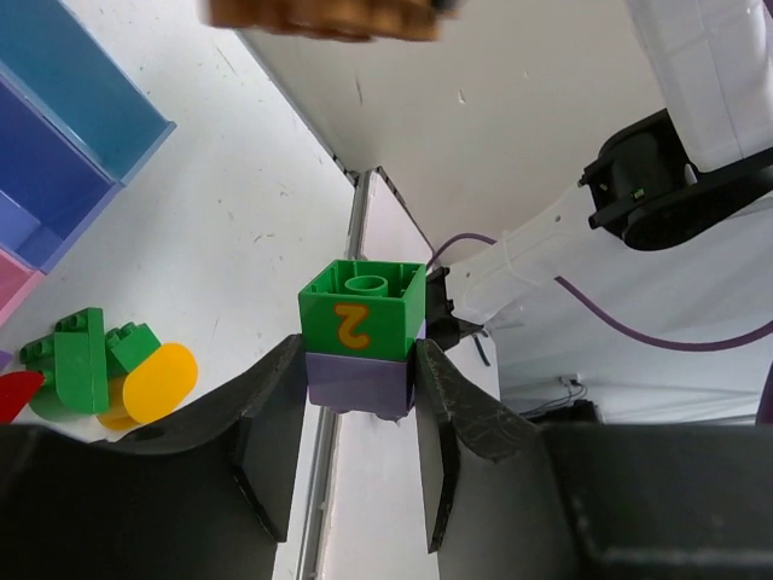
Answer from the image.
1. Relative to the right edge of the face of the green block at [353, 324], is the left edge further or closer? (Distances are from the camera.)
further
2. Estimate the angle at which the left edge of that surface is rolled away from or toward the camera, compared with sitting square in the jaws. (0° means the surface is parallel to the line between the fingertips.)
12° away
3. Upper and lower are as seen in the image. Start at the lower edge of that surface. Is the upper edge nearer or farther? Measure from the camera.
nearer
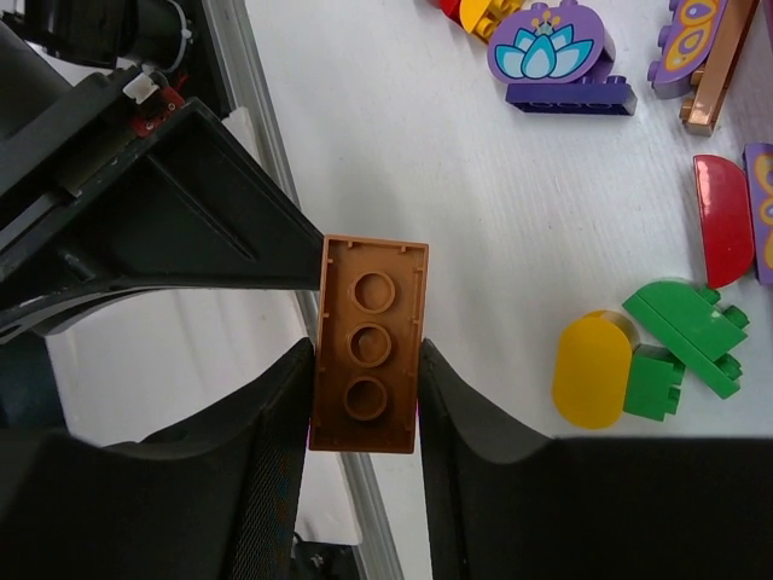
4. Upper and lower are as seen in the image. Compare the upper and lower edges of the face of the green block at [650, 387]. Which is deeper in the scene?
lower
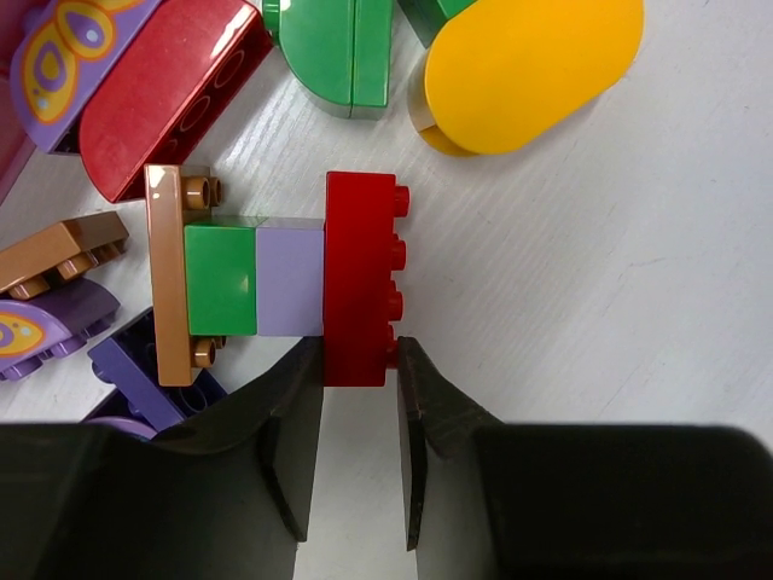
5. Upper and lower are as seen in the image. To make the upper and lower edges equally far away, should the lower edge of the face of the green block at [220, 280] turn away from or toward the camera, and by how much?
turn it 11° toward the camera
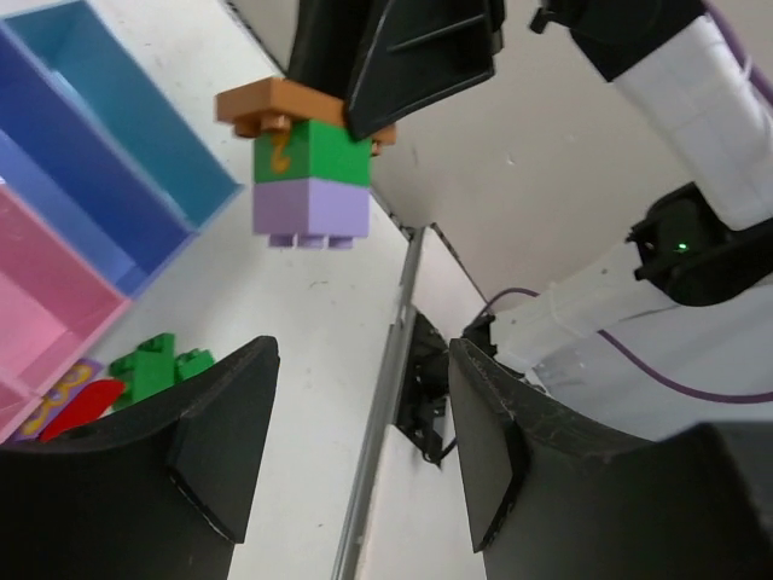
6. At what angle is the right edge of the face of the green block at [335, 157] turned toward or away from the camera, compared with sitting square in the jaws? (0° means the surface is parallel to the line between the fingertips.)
51° away
